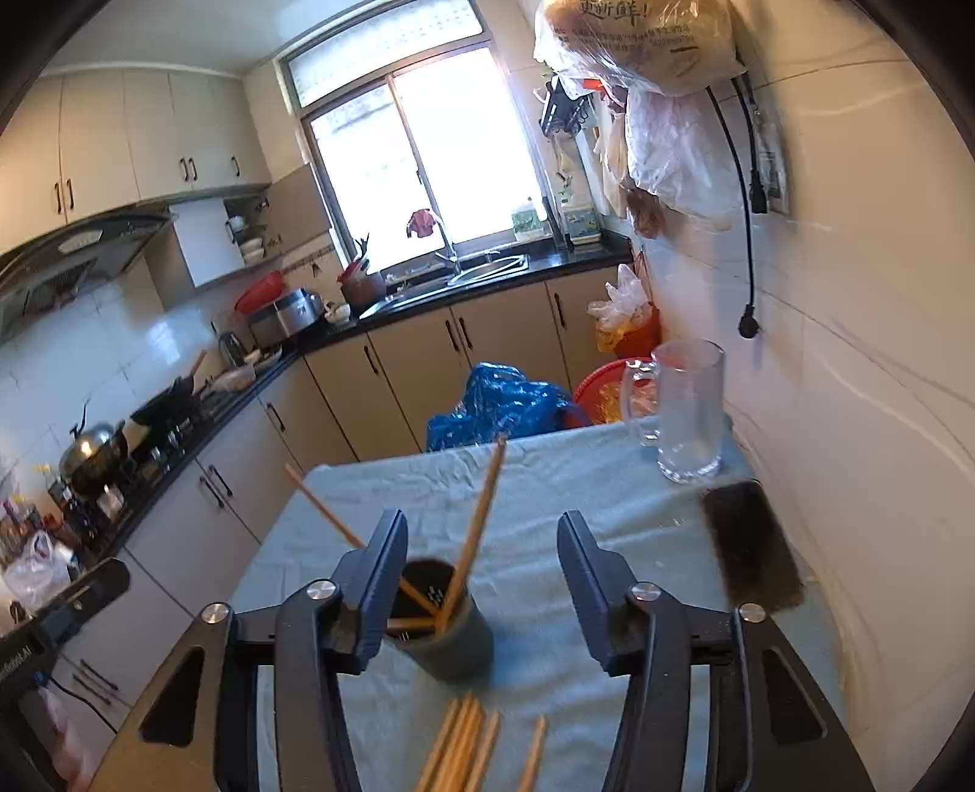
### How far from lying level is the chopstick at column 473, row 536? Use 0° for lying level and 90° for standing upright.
53°

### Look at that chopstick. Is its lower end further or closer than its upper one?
Further

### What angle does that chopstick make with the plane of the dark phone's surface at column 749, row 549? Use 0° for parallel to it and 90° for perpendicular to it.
49°

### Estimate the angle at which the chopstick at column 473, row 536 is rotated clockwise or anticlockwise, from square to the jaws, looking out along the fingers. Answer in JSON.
{"direction": "clockwise", "degrees": 16}

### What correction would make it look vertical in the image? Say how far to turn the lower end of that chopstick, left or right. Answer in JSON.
{"turn": "right", "degrees": 18}

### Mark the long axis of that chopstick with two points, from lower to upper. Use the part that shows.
column 439, row 635 and column 505, row 435

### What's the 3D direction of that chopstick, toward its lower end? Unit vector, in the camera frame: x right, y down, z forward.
x=-0.28, y=0.95, z=0.15

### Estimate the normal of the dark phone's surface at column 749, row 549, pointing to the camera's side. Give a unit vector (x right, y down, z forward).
x=-0.34, y=-0.83, z=-0.44

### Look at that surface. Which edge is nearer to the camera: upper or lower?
Lower

